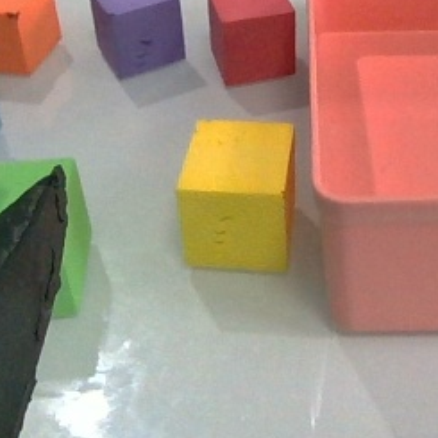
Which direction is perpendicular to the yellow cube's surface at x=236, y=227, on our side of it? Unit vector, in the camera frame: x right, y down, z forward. [-0.13, 0.73, -0.67]
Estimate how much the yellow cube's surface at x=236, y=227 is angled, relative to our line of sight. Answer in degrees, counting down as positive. 48
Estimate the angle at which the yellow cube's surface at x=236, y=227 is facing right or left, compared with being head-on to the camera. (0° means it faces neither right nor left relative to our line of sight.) 10° left
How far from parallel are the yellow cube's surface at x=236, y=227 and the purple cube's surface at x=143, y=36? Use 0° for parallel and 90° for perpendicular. 33°
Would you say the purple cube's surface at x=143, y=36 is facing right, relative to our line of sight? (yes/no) Yes
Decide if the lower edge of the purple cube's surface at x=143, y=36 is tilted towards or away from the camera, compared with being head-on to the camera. Away
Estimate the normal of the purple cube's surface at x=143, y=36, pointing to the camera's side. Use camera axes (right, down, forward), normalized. [0.43, 0.66, -0.62]
